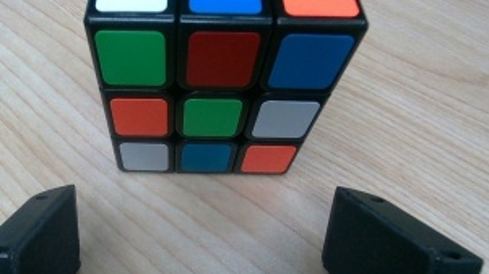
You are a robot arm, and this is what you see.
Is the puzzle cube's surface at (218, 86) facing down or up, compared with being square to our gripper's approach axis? down
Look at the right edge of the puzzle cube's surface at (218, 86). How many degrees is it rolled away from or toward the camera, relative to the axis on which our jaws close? 1° toward the camera
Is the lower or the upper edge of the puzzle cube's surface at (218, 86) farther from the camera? the lower edge
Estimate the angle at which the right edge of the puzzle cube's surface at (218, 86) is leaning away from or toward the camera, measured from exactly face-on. 5° away from the camera
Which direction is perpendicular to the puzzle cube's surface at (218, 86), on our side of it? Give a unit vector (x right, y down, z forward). [0.10, 0.77, -0.63]
